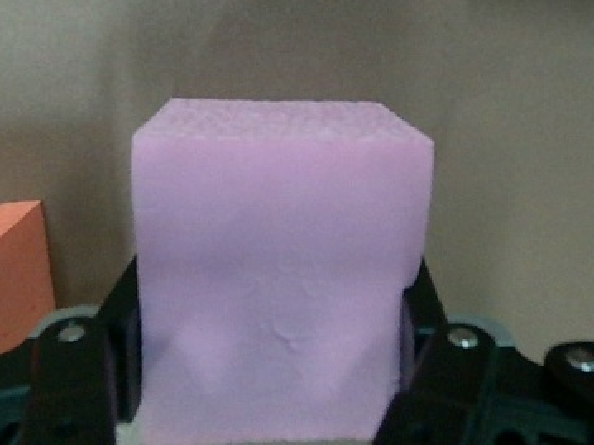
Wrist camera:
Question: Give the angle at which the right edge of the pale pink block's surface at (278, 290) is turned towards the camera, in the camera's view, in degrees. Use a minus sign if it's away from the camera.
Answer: -3

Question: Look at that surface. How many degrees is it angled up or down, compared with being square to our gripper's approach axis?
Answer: Down by 1 deg

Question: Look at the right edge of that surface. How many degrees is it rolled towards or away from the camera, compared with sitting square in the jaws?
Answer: Away by 6 deg

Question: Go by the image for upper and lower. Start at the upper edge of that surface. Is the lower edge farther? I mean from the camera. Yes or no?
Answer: Yes

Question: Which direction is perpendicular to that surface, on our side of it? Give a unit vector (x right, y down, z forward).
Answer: x=0.07, y=0.34, z=-0.94

